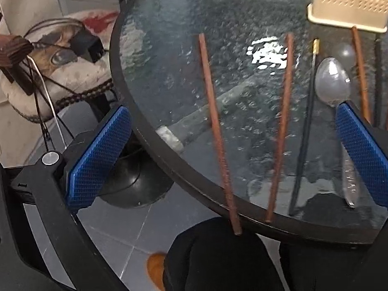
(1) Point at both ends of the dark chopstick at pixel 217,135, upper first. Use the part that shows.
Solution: 201,33 and 238,235
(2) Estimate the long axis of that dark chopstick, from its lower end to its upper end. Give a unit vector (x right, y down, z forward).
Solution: x=-0.08, y=-0.84, z=0.53
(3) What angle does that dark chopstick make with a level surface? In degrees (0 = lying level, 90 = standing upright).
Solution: 1°
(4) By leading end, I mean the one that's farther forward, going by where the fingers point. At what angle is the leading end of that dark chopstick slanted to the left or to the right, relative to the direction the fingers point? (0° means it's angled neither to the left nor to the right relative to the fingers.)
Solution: To the left by 11°
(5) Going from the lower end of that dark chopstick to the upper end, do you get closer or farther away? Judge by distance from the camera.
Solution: Farther away
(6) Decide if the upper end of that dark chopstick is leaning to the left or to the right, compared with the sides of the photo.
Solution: To the left
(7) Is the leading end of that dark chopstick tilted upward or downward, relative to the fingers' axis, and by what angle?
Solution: Upward by 17°
